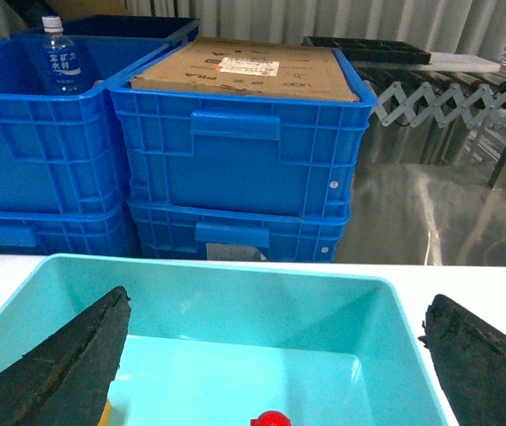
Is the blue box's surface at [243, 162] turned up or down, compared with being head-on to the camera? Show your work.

Normal (right, down, forward): (-0.07, 0.56, -0.83)
Result: down

